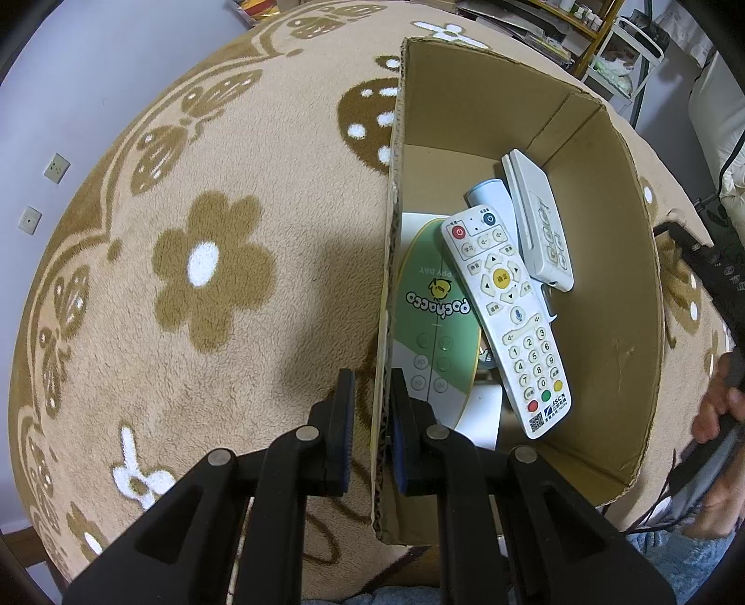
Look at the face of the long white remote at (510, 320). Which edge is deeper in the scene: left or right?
right
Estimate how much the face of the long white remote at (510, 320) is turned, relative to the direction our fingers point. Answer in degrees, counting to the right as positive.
3
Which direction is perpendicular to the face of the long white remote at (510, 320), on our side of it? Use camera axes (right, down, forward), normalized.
[0.08, -0.08, -0.99]
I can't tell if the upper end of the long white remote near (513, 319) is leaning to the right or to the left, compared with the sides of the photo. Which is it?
left
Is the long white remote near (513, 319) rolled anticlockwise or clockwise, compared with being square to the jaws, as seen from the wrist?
anticlockwise
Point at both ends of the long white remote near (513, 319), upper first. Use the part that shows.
(464, 210) and (548, 433)
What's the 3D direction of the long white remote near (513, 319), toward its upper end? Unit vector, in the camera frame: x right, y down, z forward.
[-0.41, -0.91, 0.04]
